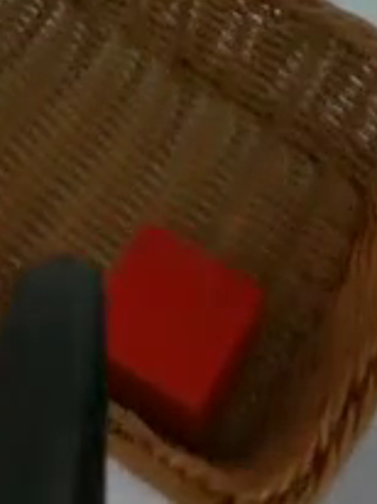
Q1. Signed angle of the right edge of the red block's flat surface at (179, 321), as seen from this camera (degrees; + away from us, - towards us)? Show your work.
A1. Normal (right, down, forward): x=0.09, y=-0.49, z=-0.87
Result: 6

